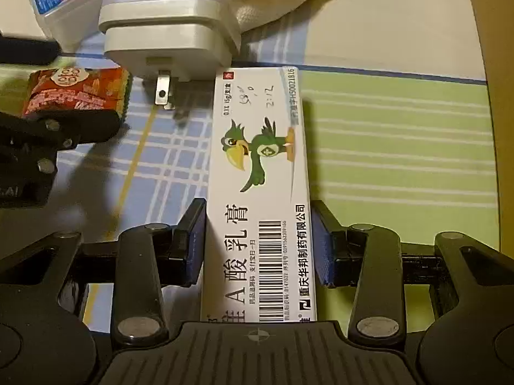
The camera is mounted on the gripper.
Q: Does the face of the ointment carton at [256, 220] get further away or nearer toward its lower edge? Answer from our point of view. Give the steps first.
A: Normal (right, down, forward): [-0.05, -0.42, -0.91]
Result: Nearer
